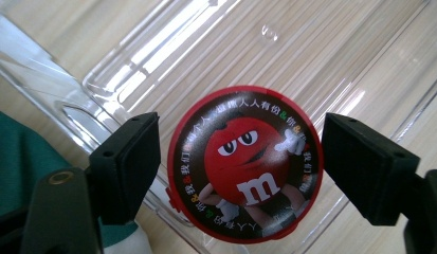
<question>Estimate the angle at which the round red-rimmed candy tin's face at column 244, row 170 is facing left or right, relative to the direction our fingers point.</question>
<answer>Right by 3°</answer>
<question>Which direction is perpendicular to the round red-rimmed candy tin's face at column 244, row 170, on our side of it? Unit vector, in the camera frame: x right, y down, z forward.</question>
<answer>x=0.02, y=-0.06, z=-1.00</answer>
